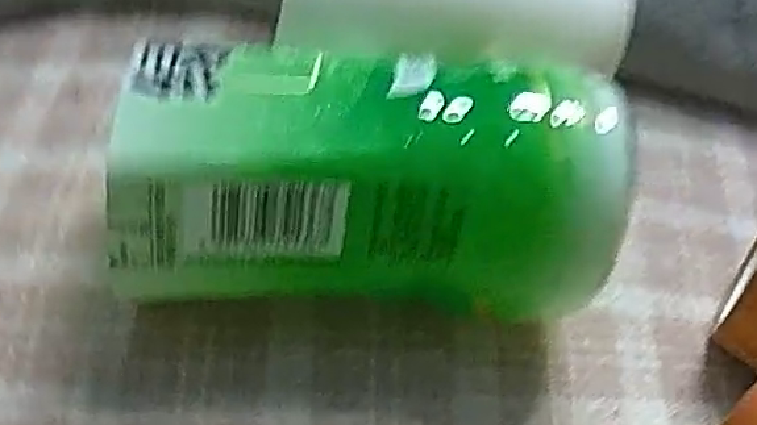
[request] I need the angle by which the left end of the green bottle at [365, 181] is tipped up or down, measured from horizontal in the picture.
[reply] Up by 5°.
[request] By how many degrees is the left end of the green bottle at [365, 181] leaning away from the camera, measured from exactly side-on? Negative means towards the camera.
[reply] -3
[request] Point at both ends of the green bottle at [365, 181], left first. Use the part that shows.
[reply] [106, 170] and [626, 217]
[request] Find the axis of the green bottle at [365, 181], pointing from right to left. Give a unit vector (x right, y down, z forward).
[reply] (-0.99, -0.12, -0.07)
